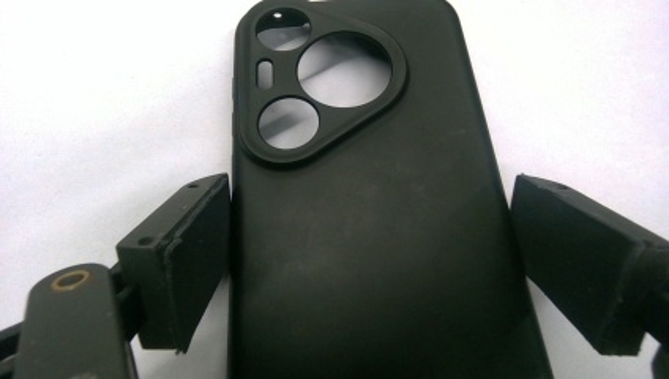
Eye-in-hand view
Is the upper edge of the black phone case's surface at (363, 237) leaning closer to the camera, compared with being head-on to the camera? no
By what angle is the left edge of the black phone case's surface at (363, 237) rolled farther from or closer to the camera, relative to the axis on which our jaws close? farther by 2 deg
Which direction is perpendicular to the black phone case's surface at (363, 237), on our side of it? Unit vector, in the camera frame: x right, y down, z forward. (-0.03, -0.30, -0.95)
